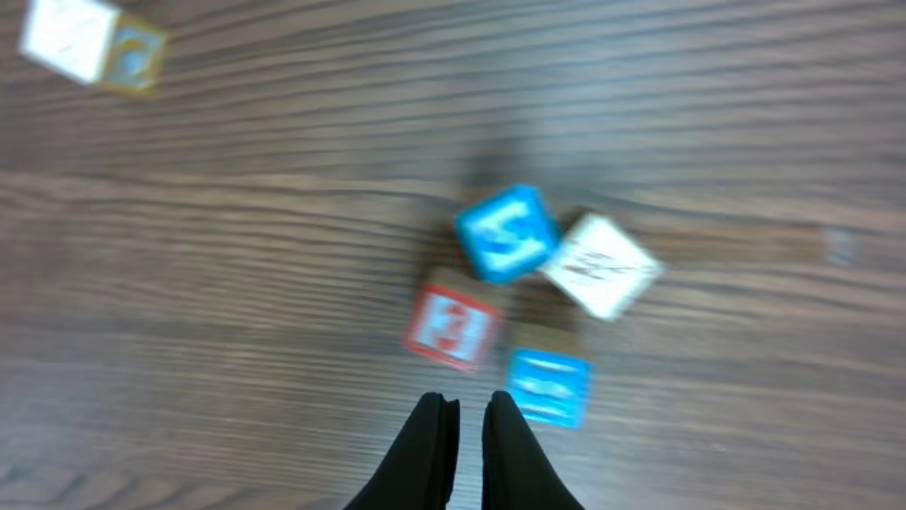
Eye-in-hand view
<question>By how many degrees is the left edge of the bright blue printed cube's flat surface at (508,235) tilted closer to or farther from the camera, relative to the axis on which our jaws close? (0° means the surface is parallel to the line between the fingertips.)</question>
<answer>7° farther</answer>
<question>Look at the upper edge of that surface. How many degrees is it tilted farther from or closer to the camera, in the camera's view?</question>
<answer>7° closer</answer>
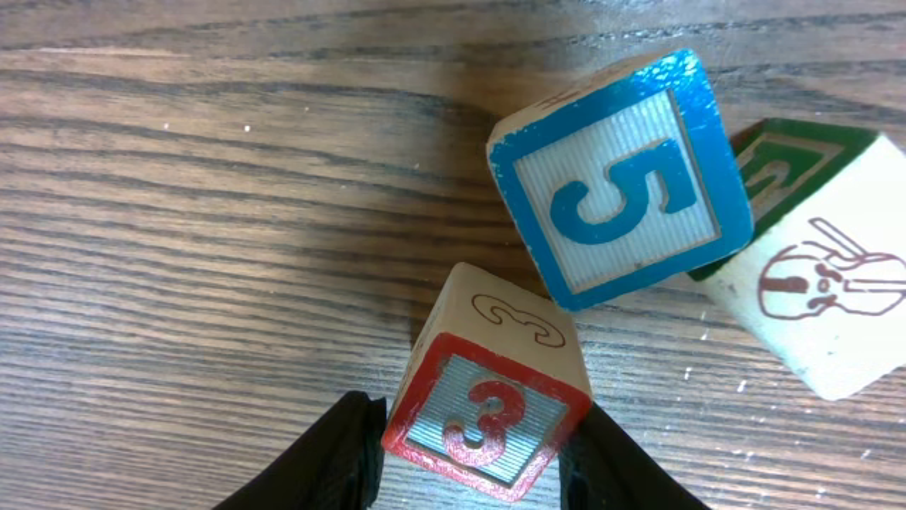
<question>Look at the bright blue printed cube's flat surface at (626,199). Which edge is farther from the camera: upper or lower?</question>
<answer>lower</answer>
